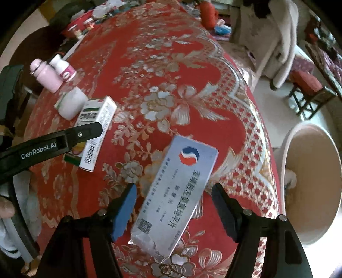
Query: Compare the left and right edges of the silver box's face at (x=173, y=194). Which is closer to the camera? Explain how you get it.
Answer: Normal (right, down, forward): [-0.22, -0.39, -0.89]
Result: Right.
